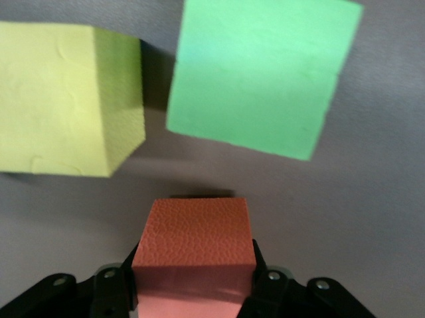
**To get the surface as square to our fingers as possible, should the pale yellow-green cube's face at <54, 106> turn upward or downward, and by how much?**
turn it up by 16 degrees

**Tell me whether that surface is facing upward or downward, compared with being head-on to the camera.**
down

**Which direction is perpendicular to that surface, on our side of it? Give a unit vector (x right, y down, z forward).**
(-0.04, 0.35, -0.94)

